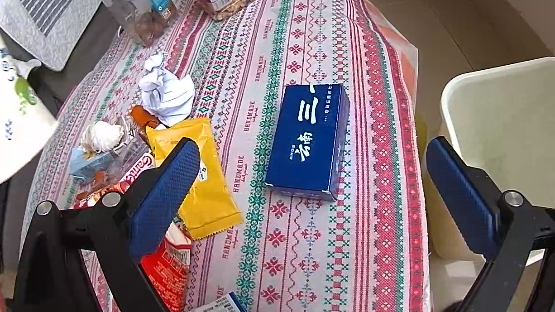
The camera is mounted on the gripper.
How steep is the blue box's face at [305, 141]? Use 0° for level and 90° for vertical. 3°
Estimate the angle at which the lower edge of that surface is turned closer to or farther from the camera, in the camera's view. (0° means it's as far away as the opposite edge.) closer by 23°
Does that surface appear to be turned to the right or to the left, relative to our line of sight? left
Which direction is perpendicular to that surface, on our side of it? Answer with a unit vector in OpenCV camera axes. x=-0.28, y=-0.34, z=-0.90
